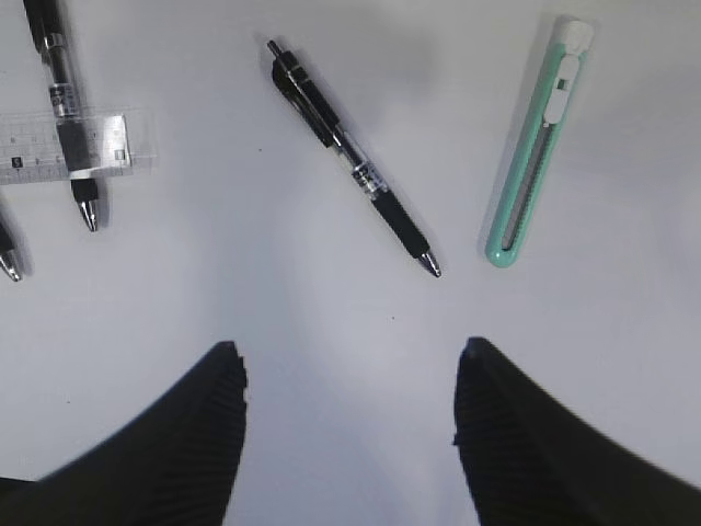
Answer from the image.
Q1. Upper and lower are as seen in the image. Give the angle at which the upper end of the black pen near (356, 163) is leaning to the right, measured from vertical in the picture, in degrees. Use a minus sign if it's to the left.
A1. -37

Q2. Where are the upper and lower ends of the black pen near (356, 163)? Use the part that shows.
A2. (266, 44) and (440, 275)

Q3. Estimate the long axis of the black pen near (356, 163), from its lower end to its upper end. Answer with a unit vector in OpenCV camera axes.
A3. [-0.61, -0.77, -0.17]

